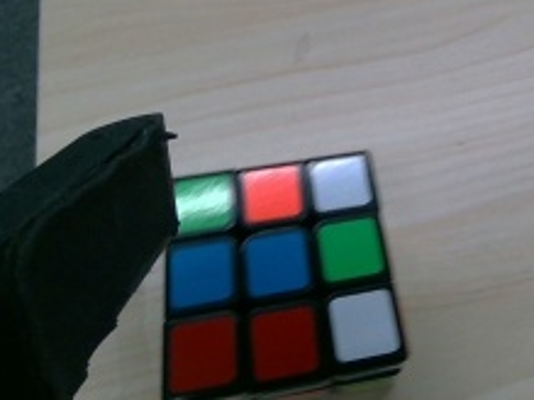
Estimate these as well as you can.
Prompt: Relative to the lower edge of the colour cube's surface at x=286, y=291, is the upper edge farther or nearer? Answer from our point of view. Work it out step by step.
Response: Normal (right, down, forward): x=-0.19, y=-0.37, z=-0.91
Result: farther

